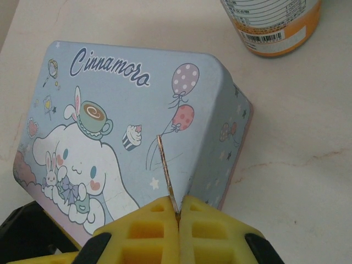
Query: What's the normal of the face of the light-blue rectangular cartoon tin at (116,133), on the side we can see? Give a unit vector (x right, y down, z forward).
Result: [-0.52, -0.13, -0.85]
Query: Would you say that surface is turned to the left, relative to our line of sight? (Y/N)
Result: Y
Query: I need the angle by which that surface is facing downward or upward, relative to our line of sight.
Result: 10° up
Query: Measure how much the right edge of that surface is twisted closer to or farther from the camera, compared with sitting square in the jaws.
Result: 31° closer
